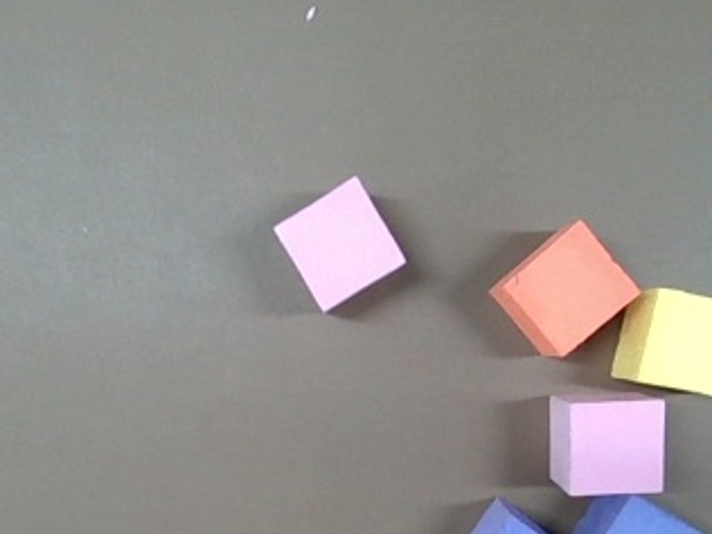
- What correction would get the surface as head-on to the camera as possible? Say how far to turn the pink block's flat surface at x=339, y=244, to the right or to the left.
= turn it right by 1 degree
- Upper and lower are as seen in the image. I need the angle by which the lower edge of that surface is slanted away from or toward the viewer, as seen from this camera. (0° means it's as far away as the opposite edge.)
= toward by 5 degrees
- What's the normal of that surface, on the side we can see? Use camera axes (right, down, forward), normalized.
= [0.01, -0.07, -1.00]
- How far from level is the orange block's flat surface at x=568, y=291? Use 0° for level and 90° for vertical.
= 1 degree
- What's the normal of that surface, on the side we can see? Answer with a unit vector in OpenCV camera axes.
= [0.00, -0.06, -1.00]
